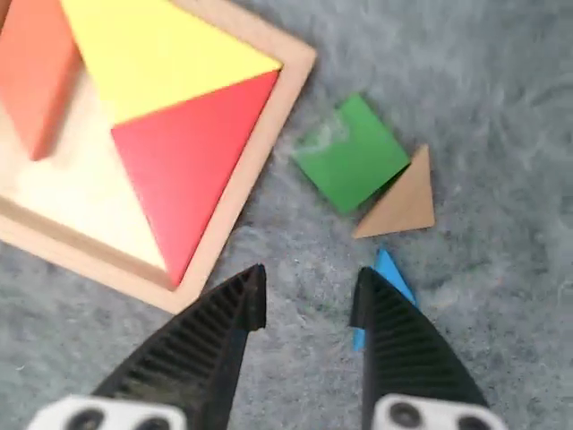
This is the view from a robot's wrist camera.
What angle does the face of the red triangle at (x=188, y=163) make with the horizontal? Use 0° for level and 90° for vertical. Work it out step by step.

Normal (right, down, forward): [0.02, 0.24, -0.97]
Up: [0.04, 0.26, -0.97]
Result: 1°

